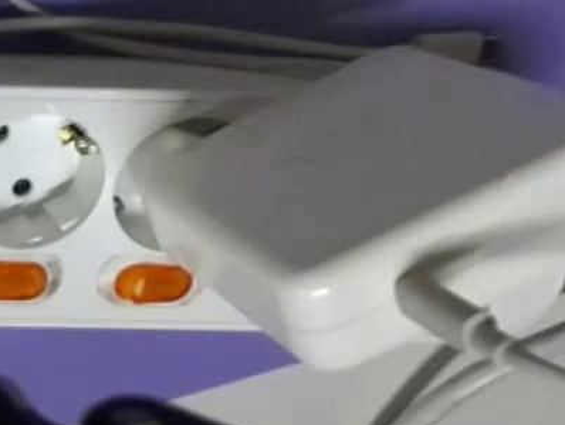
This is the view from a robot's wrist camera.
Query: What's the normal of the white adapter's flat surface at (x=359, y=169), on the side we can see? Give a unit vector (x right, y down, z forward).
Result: (-0.25, -0.79, -0.55)
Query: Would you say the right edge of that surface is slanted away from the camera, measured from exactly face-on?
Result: no
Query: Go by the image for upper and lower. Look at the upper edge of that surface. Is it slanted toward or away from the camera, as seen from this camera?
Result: away from the camera
